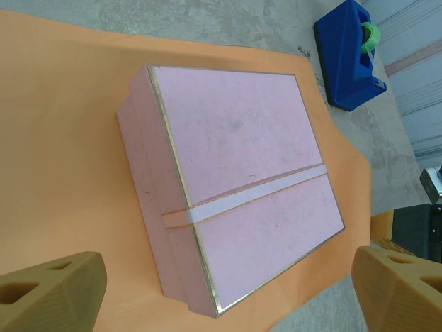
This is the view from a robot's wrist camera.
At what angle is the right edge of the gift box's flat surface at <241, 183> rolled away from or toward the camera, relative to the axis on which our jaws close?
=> 37° away from the camera
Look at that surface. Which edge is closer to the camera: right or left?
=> The left edge
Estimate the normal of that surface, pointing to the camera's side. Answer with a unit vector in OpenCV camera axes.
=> x=0.59, y=-0.24, z=-0.77
